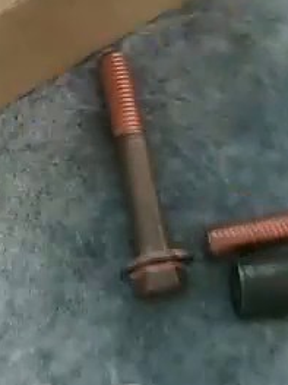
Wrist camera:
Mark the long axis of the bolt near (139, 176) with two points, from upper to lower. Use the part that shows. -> (111, 51) and (165, 293)
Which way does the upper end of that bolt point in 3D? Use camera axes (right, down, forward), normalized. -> [-0.22, -0.90, 0.38]
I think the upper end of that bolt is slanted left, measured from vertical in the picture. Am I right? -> Yes
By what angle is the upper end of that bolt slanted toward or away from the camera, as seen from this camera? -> Away from the camera by 25 degrees
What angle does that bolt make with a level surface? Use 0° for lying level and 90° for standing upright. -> 6 degrees
